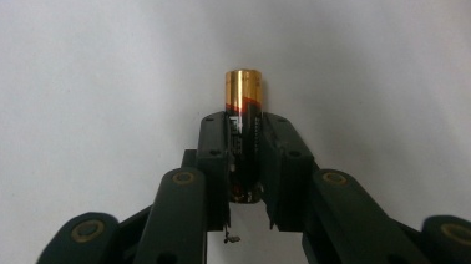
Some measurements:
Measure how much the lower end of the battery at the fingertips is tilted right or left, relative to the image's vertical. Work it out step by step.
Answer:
Ends: lower column 246, row 202; upper column 242, row 69
Result: right by 1 degree
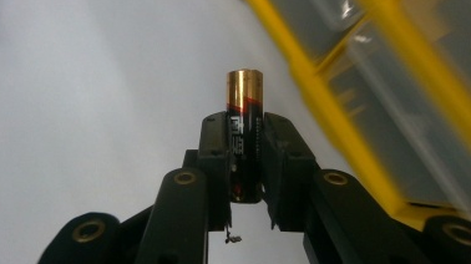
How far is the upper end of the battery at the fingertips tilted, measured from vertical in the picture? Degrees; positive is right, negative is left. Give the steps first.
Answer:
Ends: upper column 244, row 70; lower column 246, row 202
Result: -1
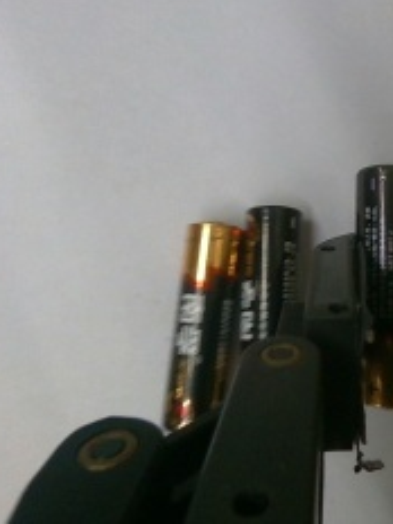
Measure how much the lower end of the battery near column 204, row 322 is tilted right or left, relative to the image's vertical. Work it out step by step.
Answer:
Ends: lower column 192, row 429; upper column 216, row 223
Result: left by 7 degrees
